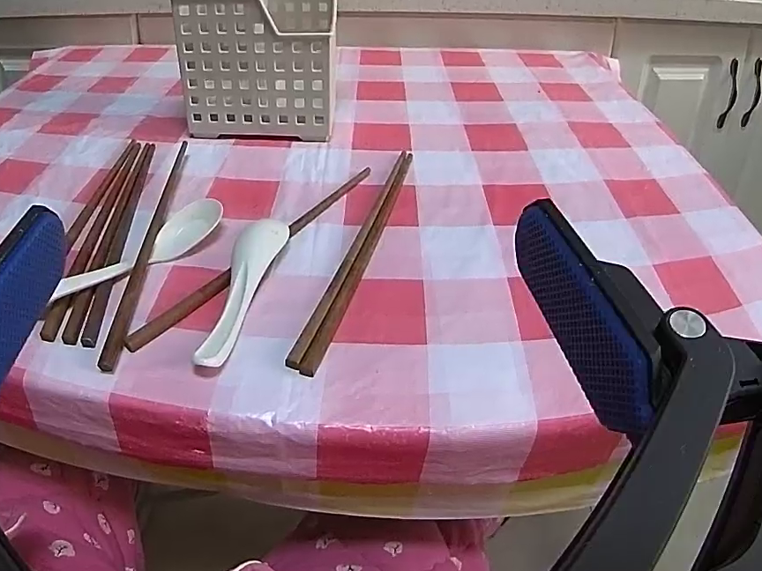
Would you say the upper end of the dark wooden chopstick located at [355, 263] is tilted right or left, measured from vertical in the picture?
Right.

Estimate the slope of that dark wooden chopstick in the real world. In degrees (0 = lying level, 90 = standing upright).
1°.

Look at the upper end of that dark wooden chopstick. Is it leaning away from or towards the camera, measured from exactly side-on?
Away from the camera.

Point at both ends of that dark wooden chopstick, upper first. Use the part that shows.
[409, 153] and [296, 371]

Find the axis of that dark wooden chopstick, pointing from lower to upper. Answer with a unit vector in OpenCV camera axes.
(0.27, -0.65, 0.71)

